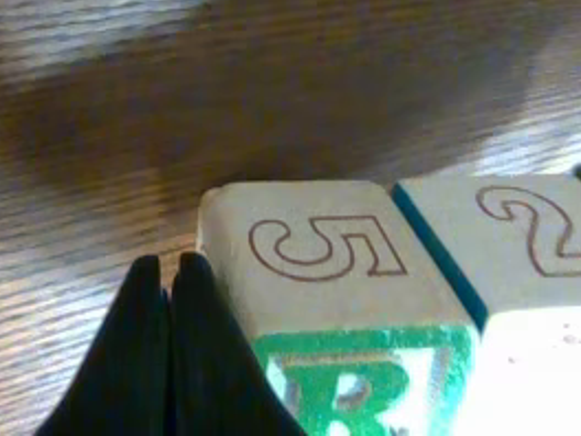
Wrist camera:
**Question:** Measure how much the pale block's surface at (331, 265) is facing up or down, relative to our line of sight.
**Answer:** up by 50°

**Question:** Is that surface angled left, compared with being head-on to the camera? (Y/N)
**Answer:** N

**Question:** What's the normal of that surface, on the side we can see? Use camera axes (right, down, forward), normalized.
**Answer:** (0.10, -0.79, -0.60)

